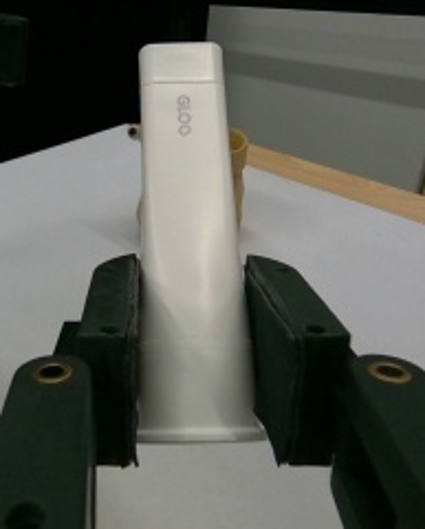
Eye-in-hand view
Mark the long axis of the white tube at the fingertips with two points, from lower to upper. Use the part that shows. (202, 441) and (178, 42)
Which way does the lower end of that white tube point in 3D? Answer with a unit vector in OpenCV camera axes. (0.07, 0.94, -0.33)
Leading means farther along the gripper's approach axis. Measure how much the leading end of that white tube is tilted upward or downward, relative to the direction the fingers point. 53 degrees up
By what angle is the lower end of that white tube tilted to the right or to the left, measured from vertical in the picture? 4 degrees right
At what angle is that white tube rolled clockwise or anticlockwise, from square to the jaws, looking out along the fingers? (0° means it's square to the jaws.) 2 degrees anticlockwise
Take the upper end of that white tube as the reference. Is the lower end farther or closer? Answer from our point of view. closer
